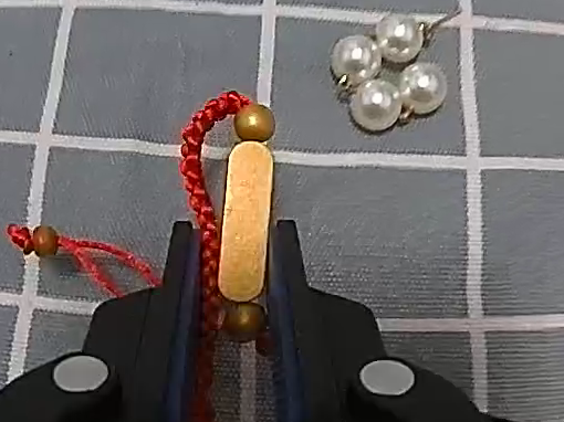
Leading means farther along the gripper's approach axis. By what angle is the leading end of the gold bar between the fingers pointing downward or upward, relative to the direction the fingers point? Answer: Upward by 52 degrees
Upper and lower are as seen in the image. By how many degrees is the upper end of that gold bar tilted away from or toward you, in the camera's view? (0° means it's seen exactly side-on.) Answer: Away from me by 12 degrees
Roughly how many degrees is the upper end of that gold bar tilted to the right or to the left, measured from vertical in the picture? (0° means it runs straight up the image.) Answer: To the right by 3 degrees
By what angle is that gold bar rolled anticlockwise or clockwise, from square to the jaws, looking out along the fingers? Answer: Clockwise by 4 degrees
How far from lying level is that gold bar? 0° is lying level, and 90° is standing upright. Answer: 5 degrees
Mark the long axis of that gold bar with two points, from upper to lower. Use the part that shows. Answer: <250, 141> and <241, 301>
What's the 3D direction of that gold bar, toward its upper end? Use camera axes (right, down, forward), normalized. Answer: x=0.04, y=-0.98, z=0.22
